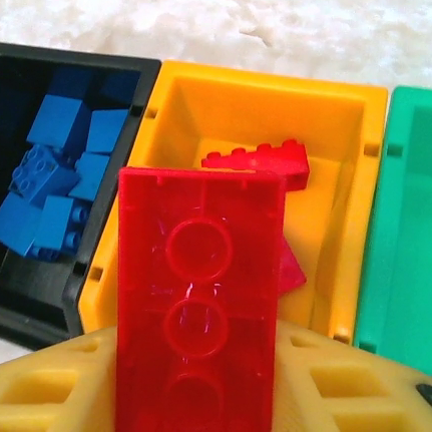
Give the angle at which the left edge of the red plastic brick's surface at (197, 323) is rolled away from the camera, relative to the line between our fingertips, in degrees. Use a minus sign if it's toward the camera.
4
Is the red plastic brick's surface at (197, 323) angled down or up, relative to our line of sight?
down
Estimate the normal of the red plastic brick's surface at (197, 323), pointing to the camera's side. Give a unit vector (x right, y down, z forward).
(0.01, 0.10, -0.99)
